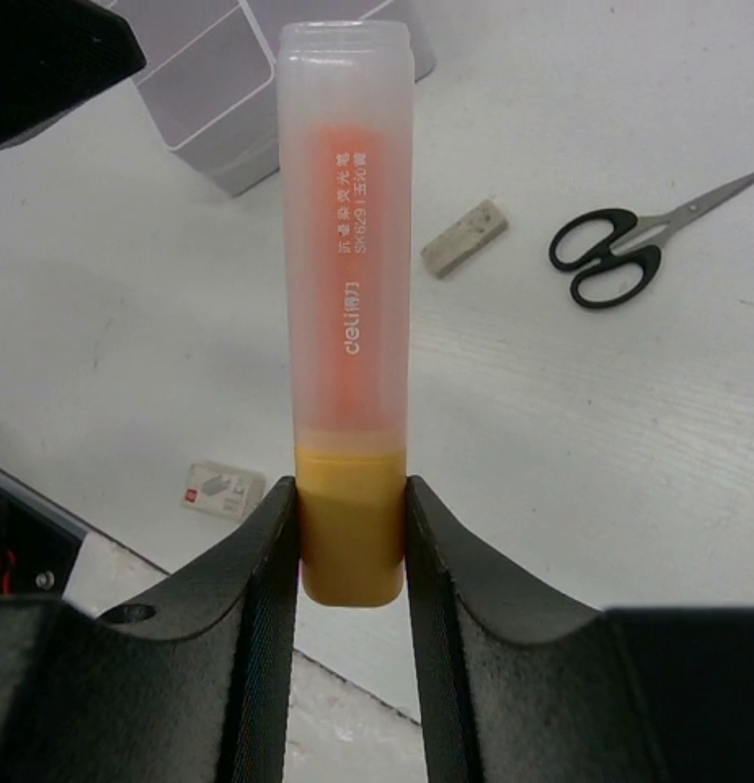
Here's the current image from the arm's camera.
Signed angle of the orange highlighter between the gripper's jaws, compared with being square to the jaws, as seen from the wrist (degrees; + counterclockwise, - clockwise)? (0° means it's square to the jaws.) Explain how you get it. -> Ends: upper x=338, y=23; lower x=354, y=606
Axis, lower to upper (right, down, forward): x=-0.01, y=-0.94, z=-0.35
Fingers: x=-0.02, y=-0.76, z=0.65
Result: 1
